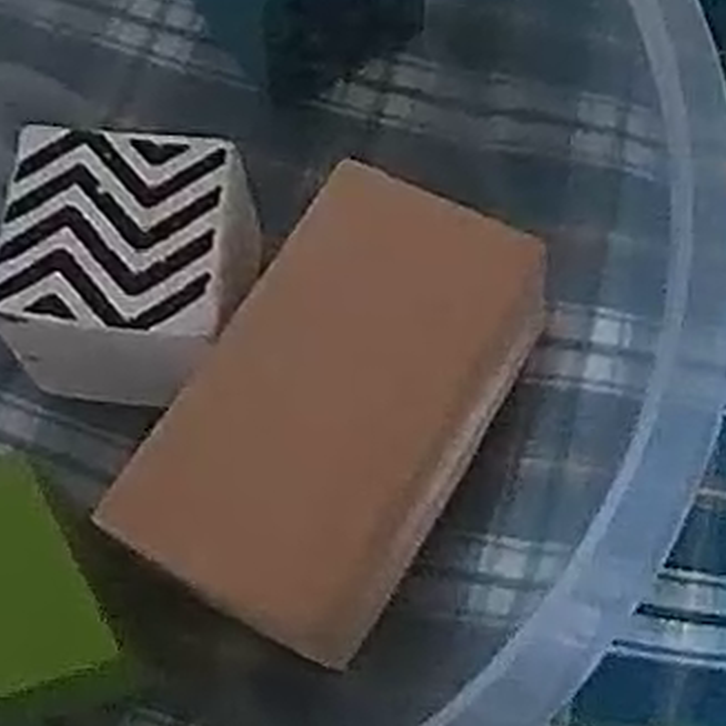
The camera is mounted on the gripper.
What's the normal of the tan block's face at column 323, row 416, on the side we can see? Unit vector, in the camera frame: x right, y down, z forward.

(-0.05, -0.33, -0.94)

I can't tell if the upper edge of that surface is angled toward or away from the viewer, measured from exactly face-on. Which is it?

Away

